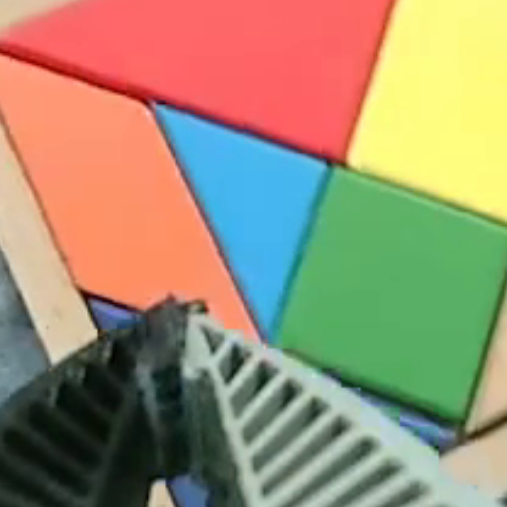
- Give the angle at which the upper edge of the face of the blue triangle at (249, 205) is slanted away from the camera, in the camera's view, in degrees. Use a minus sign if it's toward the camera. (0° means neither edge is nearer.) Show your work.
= Normal (right, down, forward): x=0.03, y=-0.17, z=-0.98
Result: 12
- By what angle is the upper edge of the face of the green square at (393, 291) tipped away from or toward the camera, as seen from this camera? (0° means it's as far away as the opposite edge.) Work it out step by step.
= Normal (right, down, forward): x=0.04, y=-0.17, z=-0.99
Result: 8 degrees away
